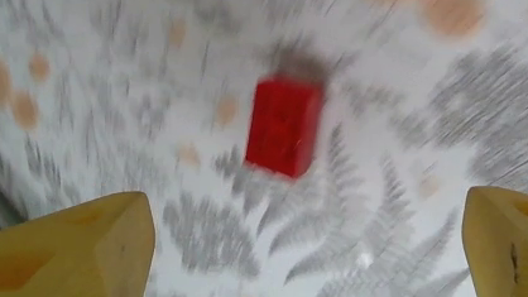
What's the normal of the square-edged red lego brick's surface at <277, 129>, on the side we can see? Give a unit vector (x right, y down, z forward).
[-0.52, 0.25, -0.81]
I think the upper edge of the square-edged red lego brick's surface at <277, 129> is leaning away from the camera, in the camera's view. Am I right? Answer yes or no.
no
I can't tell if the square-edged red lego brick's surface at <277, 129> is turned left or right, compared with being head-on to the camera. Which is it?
left
